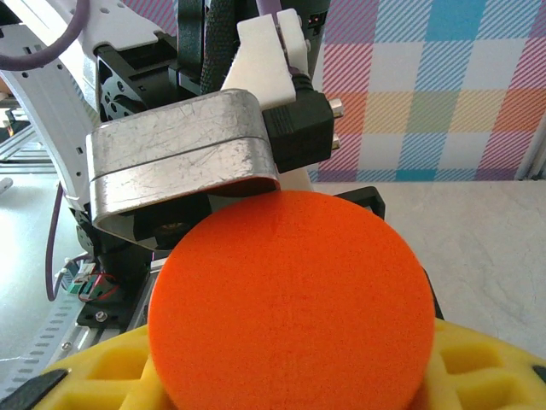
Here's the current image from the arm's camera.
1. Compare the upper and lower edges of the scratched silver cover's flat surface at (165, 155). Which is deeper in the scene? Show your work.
Normal (right, down, forward): [-0.13, -0.30, -0.95]
Result: Upper.
